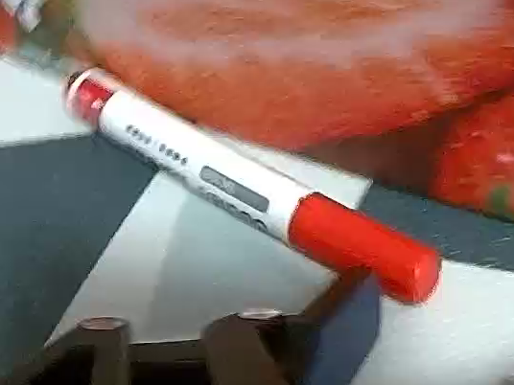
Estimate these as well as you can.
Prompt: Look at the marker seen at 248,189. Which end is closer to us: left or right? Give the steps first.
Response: Ends: right 435,286; left 68,81
Axis, left to right (right, down, forward): [0.74, 0.39, -0.55]
Result: Right

